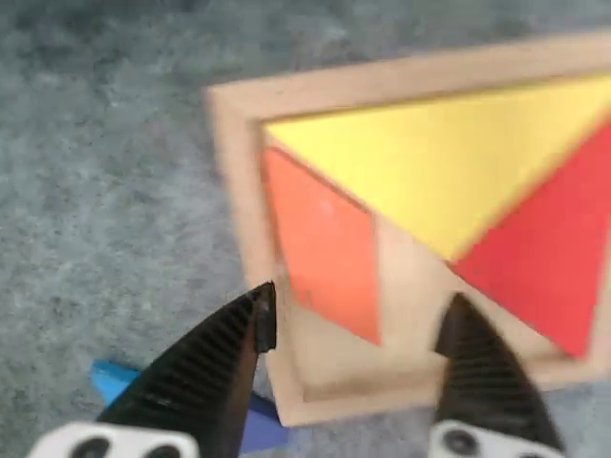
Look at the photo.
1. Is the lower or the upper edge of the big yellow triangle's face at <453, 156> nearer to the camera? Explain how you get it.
Normal (right, down, forward): (0.06, 0.40, -0.91)
Result: The upper edge
